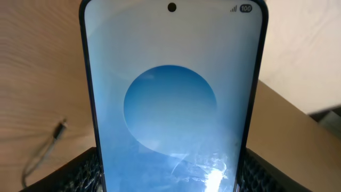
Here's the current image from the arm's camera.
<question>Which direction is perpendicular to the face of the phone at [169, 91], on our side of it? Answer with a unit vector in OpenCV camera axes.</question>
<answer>x=-0.03, y=0.31, z=-0.95</answer>
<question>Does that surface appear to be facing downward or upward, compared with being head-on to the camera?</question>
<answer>downward</answer>
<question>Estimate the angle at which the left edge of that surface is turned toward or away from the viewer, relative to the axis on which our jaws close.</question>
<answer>away from the viewer by 1 deg</answer>
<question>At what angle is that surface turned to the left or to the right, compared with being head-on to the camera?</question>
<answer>to the left by 2 deg</answer>
